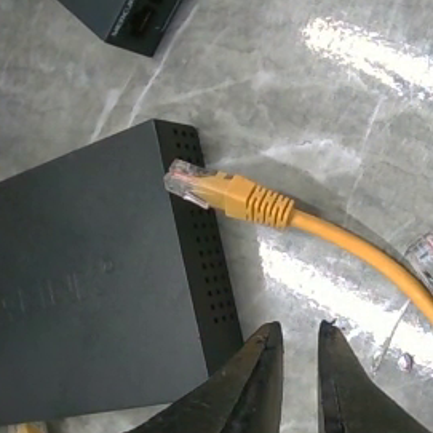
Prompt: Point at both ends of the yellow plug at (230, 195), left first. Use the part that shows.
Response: (167, 174) and (293, 215)

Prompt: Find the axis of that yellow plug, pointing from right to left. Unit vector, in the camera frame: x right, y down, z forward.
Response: (-0.92, -0.30, 0.26)

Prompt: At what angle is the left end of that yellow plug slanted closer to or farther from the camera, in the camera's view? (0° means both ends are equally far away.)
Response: farther from the camera by 15°

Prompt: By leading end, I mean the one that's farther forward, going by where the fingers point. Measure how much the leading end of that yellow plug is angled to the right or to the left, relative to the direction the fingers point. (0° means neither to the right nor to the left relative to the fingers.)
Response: to the left by 73°

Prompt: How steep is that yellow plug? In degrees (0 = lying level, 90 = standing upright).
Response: 18°

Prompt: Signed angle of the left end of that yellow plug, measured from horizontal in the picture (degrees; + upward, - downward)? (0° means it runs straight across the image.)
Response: 18

